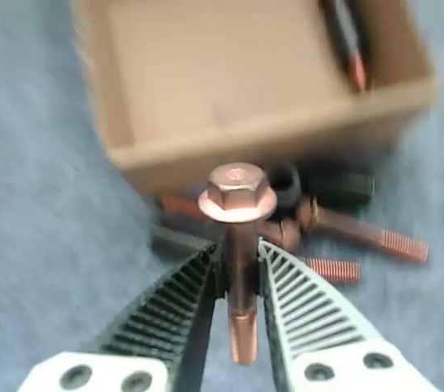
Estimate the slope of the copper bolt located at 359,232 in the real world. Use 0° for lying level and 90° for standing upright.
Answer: 5 degrees
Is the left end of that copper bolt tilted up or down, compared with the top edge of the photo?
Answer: up
